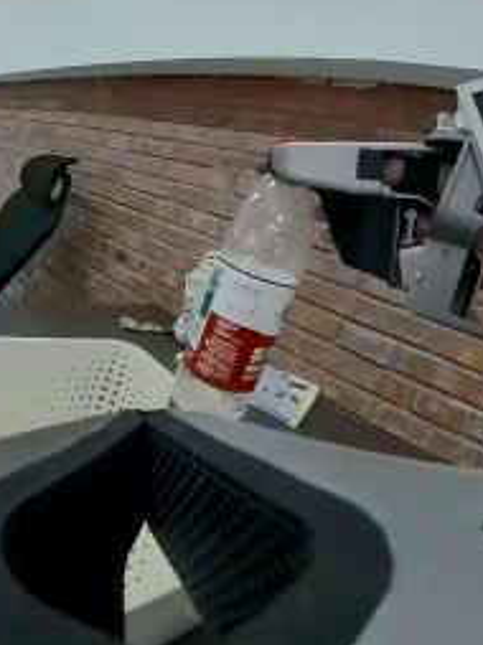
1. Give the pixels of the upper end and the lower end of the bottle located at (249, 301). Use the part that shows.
(291, 182) and (200, 419)
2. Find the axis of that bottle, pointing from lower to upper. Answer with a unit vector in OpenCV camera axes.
(0.34, -0.87, -0.35)
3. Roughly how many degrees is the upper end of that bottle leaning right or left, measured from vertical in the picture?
21° right.
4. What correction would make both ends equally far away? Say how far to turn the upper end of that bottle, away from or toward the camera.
Turn it 19° away from the camera.
